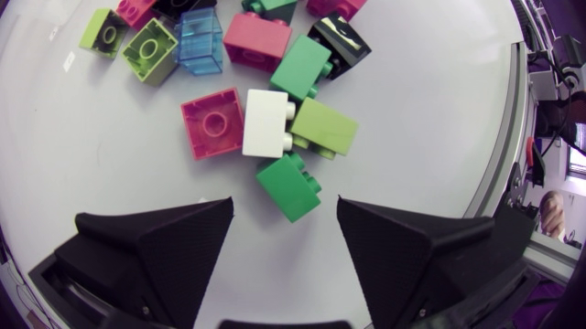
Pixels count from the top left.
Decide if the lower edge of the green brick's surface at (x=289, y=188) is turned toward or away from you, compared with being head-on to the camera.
away
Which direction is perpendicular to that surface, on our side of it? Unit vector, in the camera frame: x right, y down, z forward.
x=0.15, y=0.16, z=-0.98
